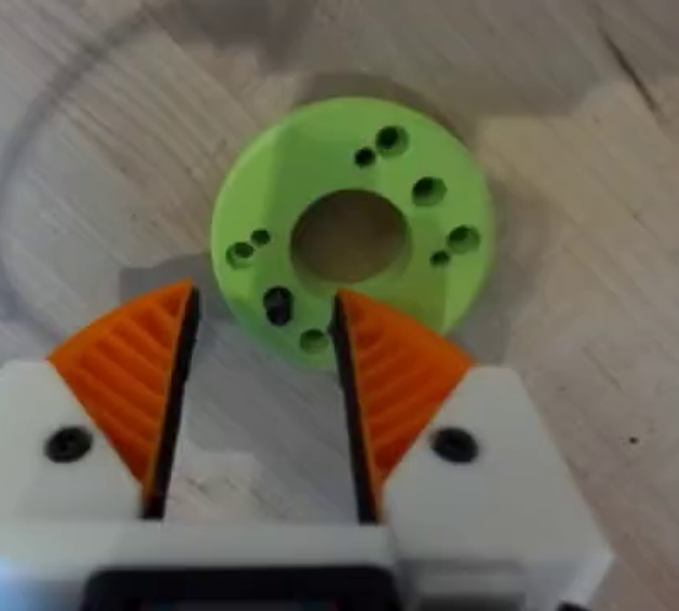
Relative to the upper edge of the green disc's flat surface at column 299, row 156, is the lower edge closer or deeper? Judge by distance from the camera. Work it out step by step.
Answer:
Normal (right, down, forward): [0.05, 0.37, -0.93]
Result: Deeper
